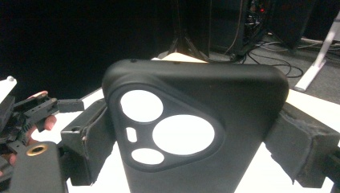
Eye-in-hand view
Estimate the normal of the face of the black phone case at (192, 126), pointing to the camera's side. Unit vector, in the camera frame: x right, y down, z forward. x=-0.01, y=0.50, z=-0.87
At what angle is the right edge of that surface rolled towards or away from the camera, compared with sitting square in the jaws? towards by 1 deg
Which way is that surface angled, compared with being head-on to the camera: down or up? down
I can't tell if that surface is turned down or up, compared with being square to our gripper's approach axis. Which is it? down
